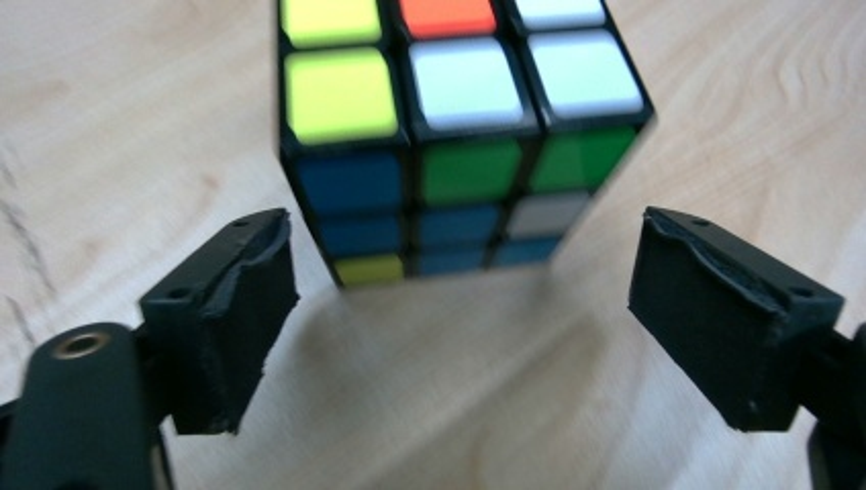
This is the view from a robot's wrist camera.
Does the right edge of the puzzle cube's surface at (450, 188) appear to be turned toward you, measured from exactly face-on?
no
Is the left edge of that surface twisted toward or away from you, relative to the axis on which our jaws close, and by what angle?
8 degrees toward me
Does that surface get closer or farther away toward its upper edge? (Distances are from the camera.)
closer
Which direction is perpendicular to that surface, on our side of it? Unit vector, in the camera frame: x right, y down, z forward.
[0.14, 0.89, -0.44]
